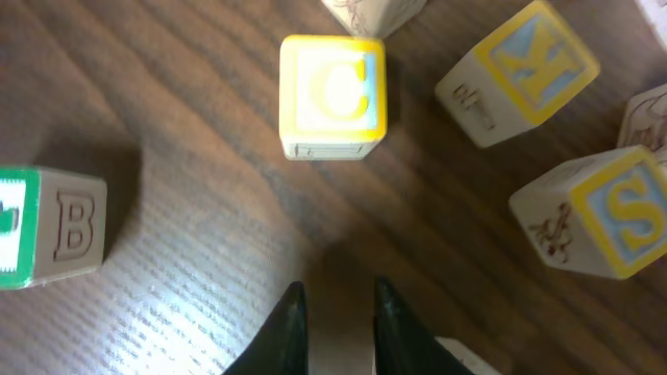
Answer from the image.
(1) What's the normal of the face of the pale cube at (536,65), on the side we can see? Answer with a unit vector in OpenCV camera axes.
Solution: x=0.07, y=-0.08, z=-0.99
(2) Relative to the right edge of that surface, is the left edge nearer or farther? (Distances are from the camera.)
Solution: nearer
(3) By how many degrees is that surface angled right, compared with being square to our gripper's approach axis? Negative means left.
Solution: 4
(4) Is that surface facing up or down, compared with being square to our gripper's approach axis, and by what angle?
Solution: up by 30°
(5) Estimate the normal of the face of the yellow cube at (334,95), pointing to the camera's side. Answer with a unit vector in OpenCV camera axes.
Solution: x=0.08, y=-0.09, z=-0.99
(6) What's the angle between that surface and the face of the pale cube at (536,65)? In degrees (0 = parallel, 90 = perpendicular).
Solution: 1°
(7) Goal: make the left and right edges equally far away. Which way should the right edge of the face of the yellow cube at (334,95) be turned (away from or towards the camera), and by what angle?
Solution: turn it towards the camera by 5°
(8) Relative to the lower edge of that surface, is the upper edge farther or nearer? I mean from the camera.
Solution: farther
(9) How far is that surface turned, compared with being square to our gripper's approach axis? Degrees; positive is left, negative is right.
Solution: -5
